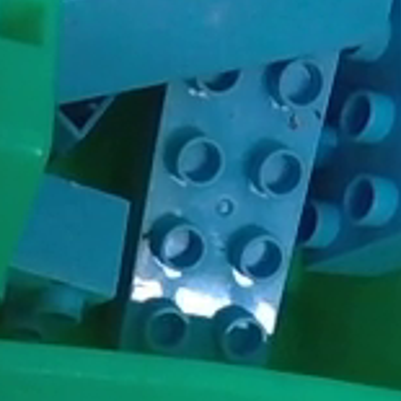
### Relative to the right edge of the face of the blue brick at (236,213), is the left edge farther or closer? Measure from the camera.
closer

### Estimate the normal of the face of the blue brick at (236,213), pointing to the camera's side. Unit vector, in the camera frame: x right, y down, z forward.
(0.29, 0.10, -0.95)

